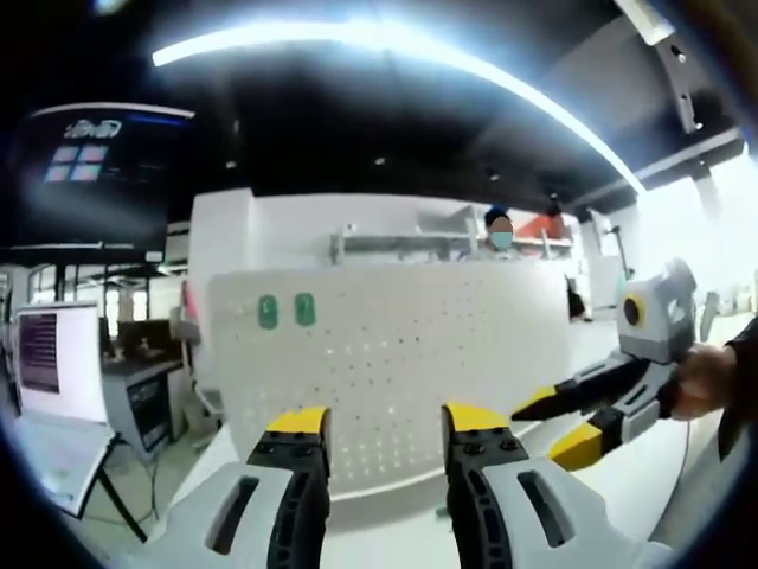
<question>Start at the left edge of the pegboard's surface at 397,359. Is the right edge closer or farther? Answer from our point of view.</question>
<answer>Farther.</answer>
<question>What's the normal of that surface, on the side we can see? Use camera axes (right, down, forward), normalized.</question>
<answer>x=0.28, y=-0.13, z=-0.95</answer>
